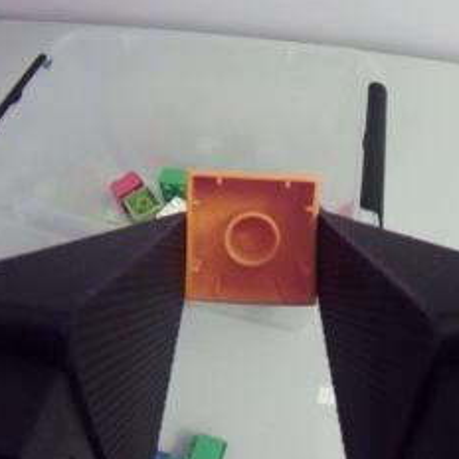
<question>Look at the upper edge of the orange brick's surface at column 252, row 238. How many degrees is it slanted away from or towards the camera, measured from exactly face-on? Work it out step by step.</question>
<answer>Normal (right, down, forward): [-0.06, 0.11, -0.99]
Result: 8 degrees towards.</answer>
